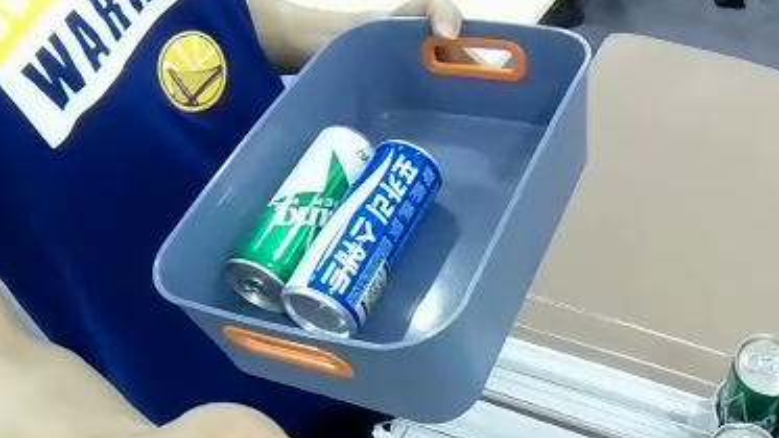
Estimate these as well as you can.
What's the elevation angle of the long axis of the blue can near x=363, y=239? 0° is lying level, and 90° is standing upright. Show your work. Ends: upper x=425, y=150; lower x=304, y=328
Axis, lower to upper (right, down, forward): [0.47, -0.71, 0.52]
Up: [-0.20, -0.65, -0.73]
Result: 1°
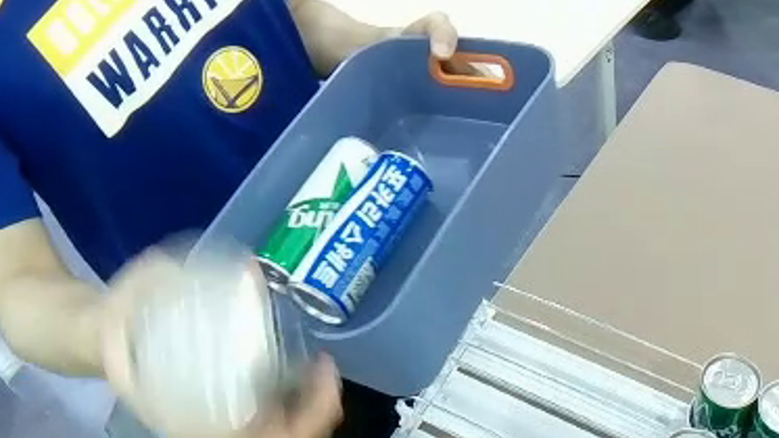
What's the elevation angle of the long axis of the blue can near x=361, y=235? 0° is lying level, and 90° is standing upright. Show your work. Ends: upper x=417, y=161; lower x=307, y=311
Axis, lower to upper (right, down, forward): [0.54, -0.75, 0.38]
Up: [-0.25, -0.65, -0.71]
Result: 5°
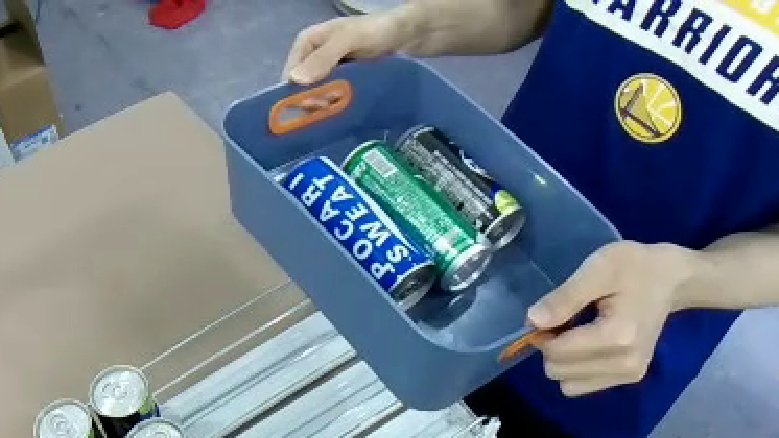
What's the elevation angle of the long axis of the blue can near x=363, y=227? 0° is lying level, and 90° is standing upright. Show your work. Ends: lower x=426, y=293; upper x=297, y=163
Axis, upper to lower (right, down, forward): [0.64, 0.65, -0.40]
Up: [0.10, -0.67, -0.73]
Result: 5°
